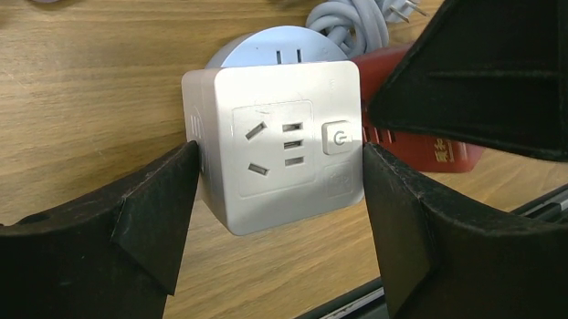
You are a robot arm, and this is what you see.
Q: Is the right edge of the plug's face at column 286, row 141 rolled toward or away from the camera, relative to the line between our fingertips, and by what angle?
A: 25 deg away from the camera.
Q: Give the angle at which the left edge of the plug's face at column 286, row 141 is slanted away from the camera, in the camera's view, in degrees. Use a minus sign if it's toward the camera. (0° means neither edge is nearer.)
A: -24
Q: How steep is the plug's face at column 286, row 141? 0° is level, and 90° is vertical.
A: 8 deg.
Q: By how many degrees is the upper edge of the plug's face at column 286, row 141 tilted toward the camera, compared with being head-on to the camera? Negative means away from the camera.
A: 8
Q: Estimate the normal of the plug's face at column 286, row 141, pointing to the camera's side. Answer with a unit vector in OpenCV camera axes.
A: [0.40, 0.17, -0.90]
